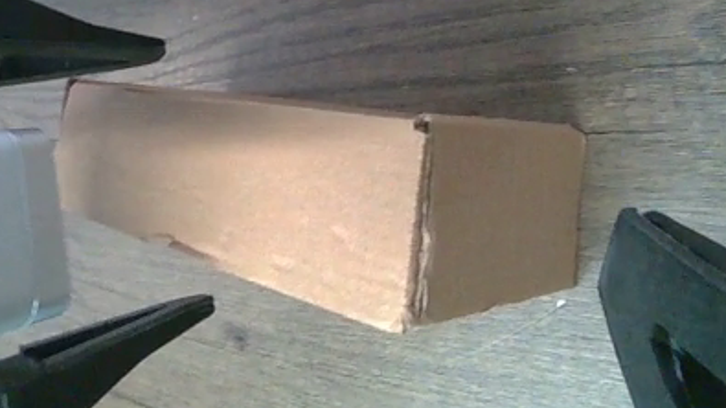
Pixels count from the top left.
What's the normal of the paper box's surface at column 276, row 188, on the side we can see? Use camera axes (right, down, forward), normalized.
(-0.61, 0.00, -0.79)
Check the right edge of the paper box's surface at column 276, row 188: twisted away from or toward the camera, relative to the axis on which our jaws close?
Toward.
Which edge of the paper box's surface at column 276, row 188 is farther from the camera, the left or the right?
Left.
